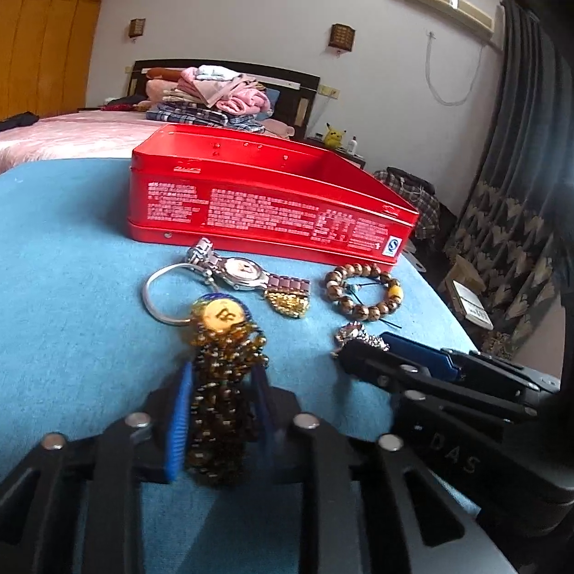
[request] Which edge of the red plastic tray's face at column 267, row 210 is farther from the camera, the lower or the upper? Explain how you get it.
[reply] Normal (right, down, forward): x=0.23, y=0.61, z=-0.76
Result: the lower edge
